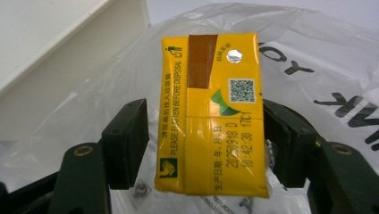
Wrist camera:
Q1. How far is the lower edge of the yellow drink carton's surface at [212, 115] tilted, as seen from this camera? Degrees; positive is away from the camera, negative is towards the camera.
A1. -12

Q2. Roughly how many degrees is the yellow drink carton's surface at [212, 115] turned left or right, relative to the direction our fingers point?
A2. Left by 4 degrees.

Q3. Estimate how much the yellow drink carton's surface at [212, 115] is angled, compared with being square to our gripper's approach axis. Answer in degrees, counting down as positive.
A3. -32

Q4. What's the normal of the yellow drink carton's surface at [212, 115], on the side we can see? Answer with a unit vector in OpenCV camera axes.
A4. (-0.05, -0.25, -0.97)

